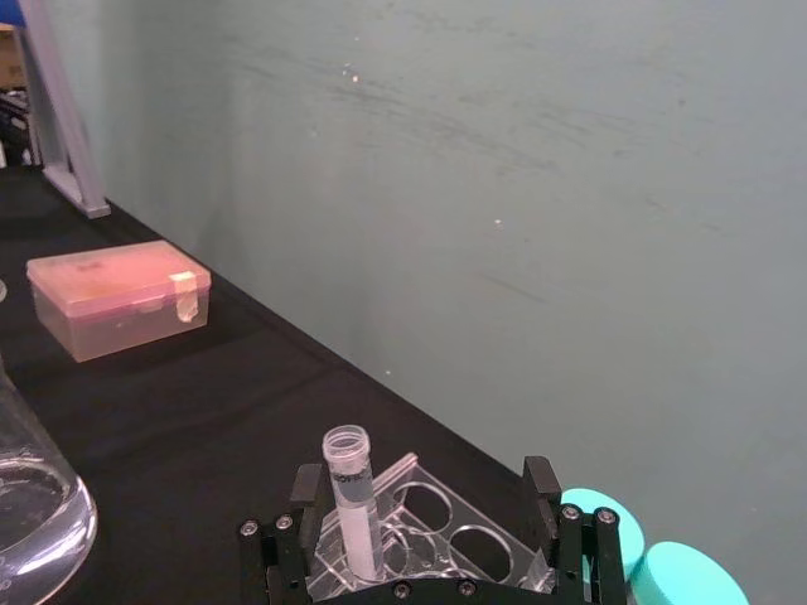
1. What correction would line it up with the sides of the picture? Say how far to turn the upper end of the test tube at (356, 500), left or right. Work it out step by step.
Ends: upper (343, 425); lower (370, 582)
Result: Turn it 10° right
